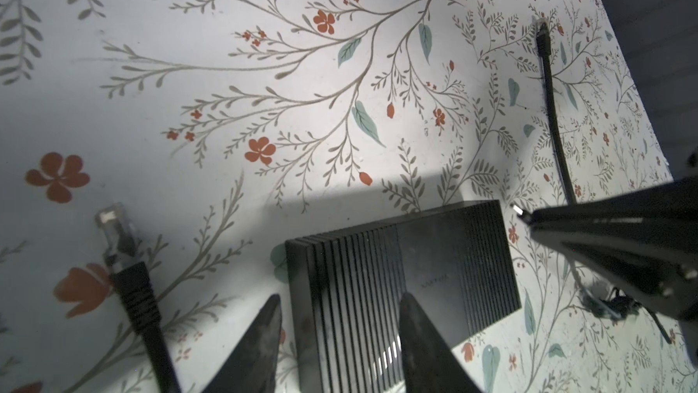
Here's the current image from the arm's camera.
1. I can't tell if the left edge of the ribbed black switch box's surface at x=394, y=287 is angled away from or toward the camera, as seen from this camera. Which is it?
Toward.
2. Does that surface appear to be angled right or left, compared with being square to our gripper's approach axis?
Right.
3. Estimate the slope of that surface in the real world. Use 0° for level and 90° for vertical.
2 degrees.
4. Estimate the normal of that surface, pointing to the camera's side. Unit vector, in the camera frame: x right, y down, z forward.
[0.48, -0.05, -0.87]
